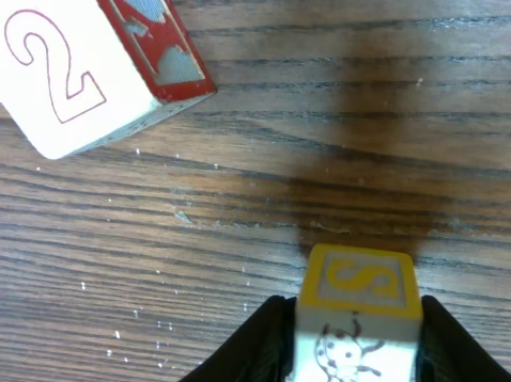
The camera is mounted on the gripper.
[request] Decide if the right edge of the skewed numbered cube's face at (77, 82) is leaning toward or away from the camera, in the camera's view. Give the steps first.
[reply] Normal (right, down, forward): [-0.28, 0.33, -0.90]
Result: toward the camera
